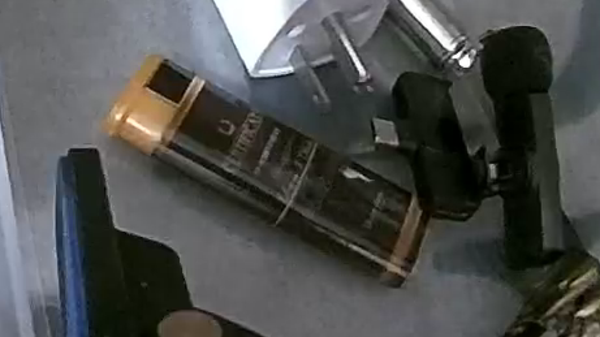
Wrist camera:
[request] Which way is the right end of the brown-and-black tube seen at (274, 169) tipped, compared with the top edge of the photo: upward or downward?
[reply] down
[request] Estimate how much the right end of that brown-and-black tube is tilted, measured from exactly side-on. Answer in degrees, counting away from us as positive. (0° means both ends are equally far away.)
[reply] 7
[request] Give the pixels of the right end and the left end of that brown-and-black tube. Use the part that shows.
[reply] (426, 247) and (123, 88)
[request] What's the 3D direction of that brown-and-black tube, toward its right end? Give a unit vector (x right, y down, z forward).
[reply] [0.87, 0.46, 0.15]
